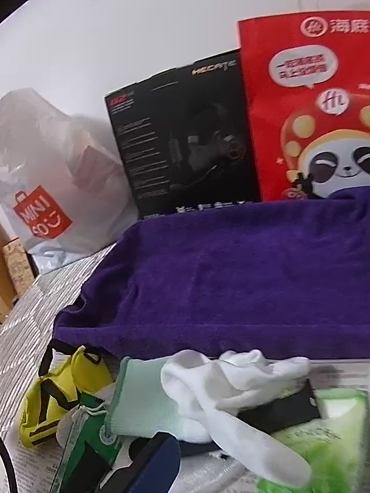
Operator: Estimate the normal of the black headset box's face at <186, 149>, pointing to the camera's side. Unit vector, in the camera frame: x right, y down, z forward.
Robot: [-0.40, 0.54, -0.74]
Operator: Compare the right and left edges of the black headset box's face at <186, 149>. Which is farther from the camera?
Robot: left
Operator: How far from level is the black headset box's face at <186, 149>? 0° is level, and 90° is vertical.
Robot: 89°
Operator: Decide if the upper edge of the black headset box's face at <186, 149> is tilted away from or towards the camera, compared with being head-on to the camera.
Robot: towards
